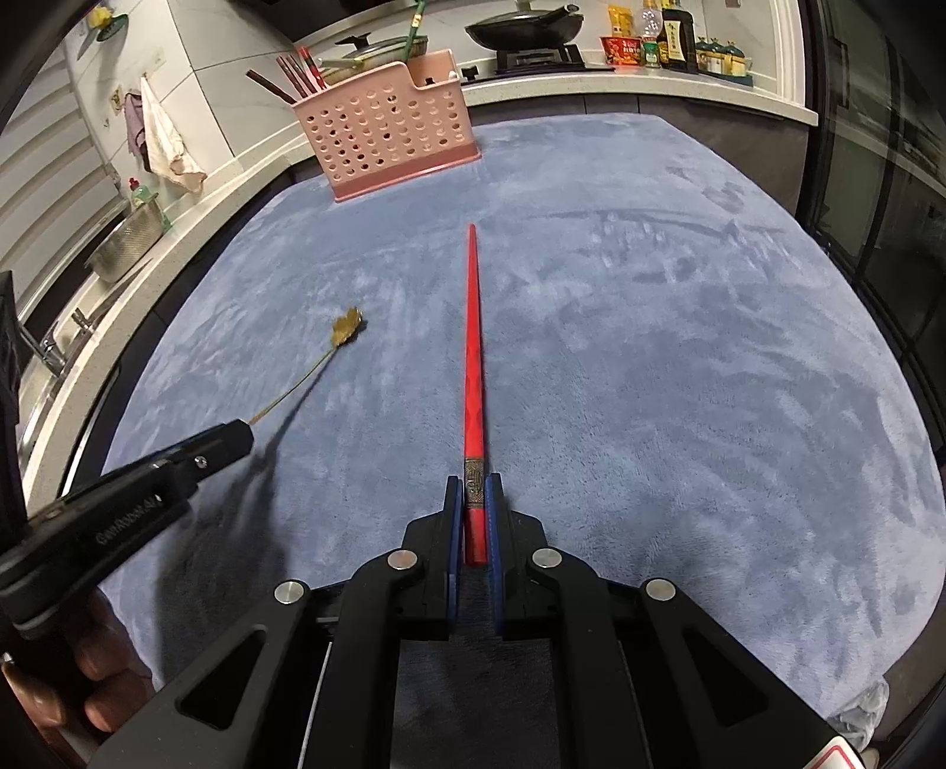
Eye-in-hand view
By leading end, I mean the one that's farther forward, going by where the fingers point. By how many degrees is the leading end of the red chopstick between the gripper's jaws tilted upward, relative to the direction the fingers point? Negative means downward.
35

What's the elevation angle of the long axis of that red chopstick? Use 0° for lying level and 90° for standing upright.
5 deg

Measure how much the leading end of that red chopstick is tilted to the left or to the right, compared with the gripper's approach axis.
Left by 1 deg

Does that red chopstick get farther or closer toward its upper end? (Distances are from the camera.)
Farther

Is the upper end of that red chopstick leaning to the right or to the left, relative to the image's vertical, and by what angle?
0 deg

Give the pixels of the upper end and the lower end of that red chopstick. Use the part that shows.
(472, 224) and (475, 565)

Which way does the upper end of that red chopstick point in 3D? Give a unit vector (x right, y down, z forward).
[0.00, -0.74, 0.67]

